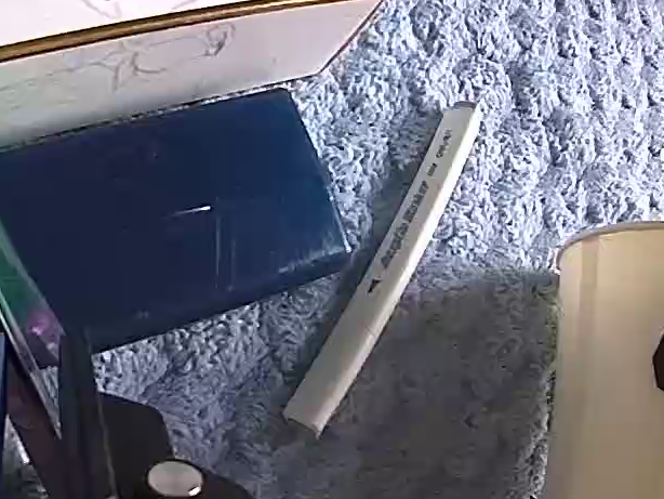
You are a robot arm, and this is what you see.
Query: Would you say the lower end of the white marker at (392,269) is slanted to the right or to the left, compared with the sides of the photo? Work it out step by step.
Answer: Ends: lower (296,427); upper (471,103)
Result: To the left.
